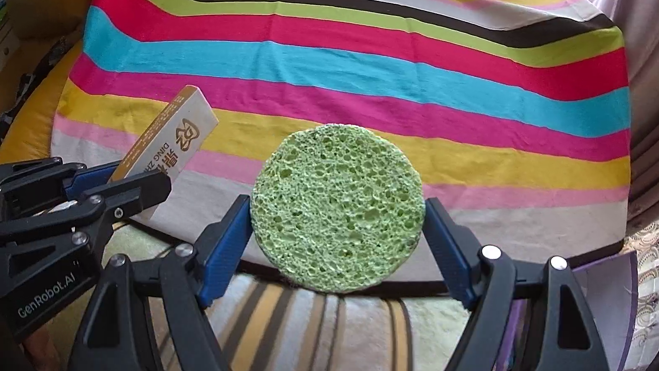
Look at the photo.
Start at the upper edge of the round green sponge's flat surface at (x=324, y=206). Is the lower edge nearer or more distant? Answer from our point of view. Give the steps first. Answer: Normal (right, down, forward): (-0.04, -0.30, -0.95)
Result: Nearer.
